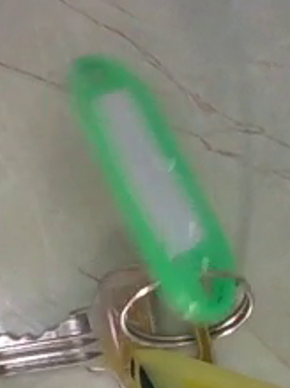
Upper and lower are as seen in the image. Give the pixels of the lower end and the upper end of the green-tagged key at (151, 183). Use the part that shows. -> (210, 323) and (96, 51)
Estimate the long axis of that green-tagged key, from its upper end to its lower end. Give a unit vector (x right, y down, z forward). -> [0.37, 0.93, -0.07]
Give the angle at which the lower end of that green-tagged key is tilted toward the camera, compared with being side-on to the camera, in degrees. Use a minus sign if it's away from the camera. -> 5
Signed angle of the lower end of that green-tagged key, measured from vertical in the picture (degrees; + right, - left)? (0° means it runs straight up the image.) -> 23
